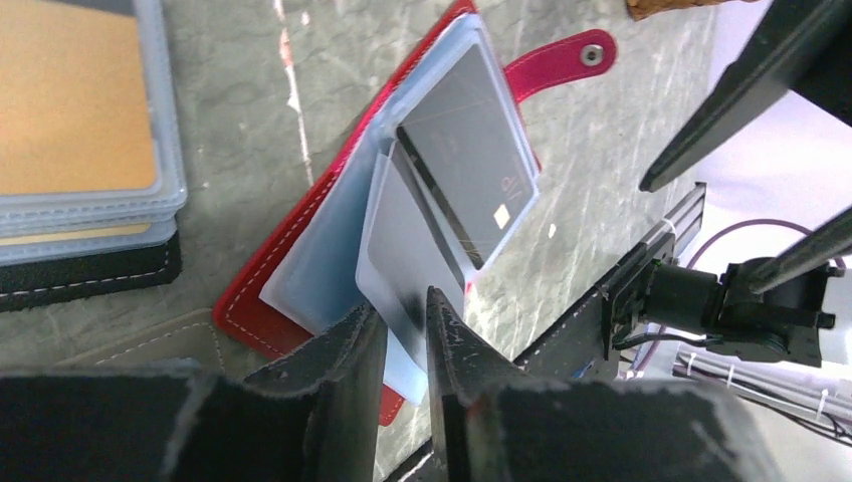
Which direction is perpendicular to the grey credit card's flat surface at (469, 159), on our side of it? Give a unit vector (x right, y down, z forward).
[0.71, 0.19, -0.68]

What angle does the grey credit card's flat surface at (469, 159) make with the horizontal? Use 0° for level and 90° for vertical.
3°

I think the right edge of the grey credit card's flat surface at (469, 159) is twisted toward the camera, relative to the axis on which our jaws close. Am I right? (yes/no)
no

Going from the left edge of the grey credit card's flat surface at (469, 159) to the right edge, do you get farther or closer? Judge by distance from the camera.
farther

